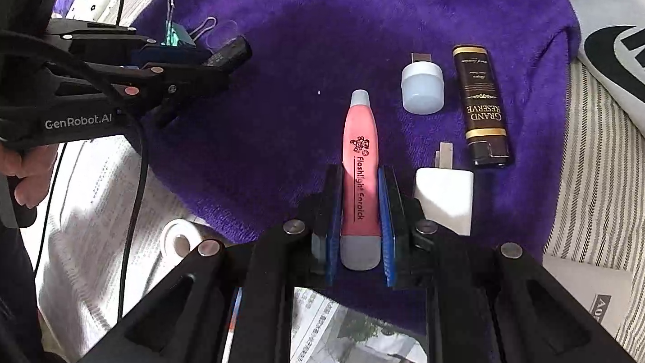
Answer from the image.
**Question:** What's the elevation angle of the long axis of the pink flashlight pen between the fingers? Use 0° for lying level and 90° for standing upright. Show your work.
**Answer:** Ends: upper <359, 89>; lower <361, 270>
Axis, lower to upper (right, down, forward): (0.05, -0.97, 0.25)
Up: (-0.19, -0.20, -0.96)
Result: 3°

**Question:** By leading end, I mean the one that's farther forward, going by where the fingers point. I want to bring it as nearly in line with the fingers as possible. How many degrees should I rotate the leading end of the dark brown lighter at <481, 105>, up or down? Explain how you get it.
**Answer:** Ends: upper <468, 42>; lower <491, 168>
Axis, lower to upper (right, down, forward): (0.09, -0.97, 0.22)
Fingers: (0.12, -0.52, 0.85)
Result: turn it 46° down

